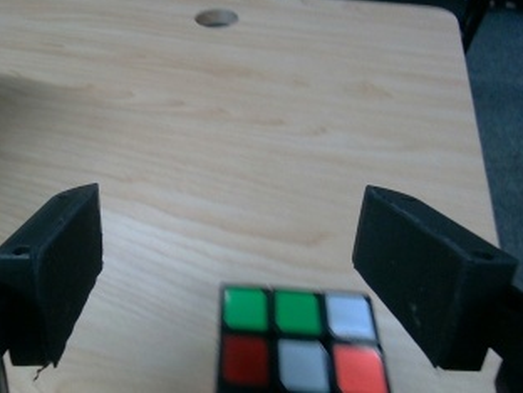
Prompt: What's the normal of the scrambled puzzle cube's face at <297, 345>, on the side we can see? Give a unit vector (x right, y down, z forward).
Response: (0.09, -0.64, -0.77)

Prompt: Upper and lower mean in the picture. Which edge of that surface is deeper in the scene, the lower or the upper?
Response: Upper.

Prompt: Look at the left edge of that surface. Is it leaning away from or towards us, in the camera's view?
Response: Towards.

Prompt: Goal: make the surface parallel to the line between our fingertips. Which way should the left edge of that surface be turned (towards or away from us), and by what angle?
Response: Turn it 4 deg towards us.

